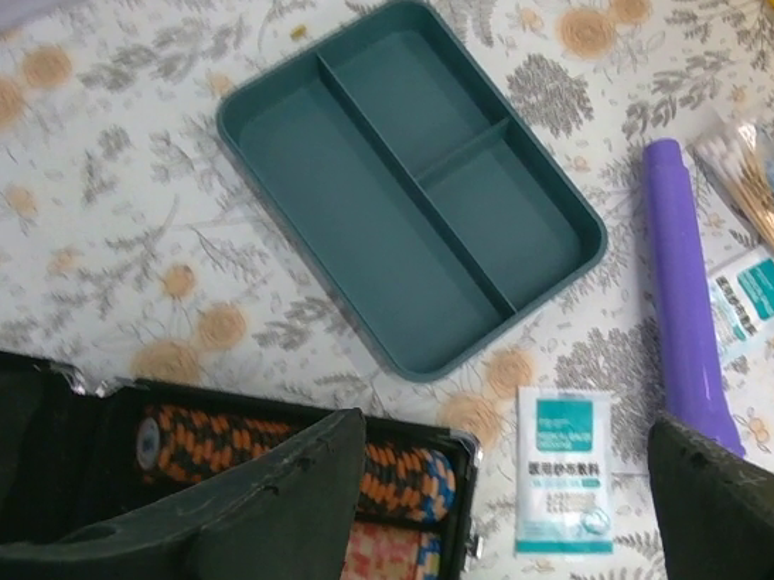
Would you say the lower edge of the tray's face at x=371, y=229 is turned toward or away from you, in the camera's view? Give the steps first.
Normal (right, down, forward): x=-0.08, y=-0.25, z=-0.96
Result: toward me

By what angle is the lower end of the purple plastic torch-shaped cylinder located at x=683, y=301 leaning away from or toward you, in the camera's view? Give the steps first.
Ends: lower x=706, y=459; upper x=659, y=140
Axis, upper to lower (right, down, forward): x=0.02, y=0.95, z=-0.32
Result: 16 degrees toward me

